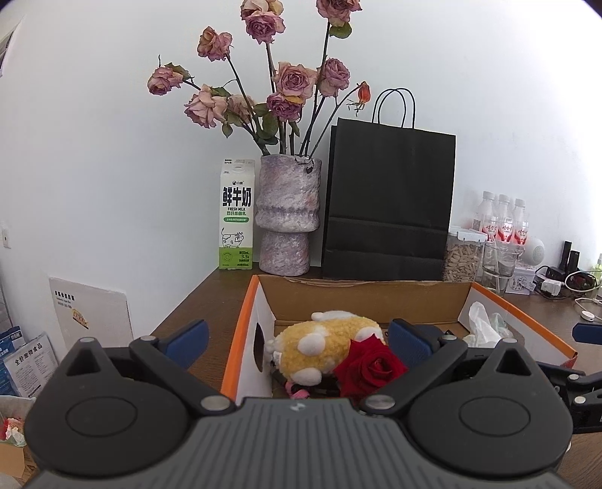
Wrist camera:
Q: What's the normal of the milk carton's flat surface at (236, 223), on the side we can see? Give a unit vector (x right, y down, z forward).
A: [0.20, 0.21, -0.96]
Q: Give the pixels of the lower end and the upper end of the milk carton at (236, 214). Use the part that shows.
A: (235, 269) and (239, 159)
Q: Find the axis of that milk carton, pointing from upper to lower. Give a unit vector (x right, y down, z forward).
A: [-0.06, 0.98, 0.19]
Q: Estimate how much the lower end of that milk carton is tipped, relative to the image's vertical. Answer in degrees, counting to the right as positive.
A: -2
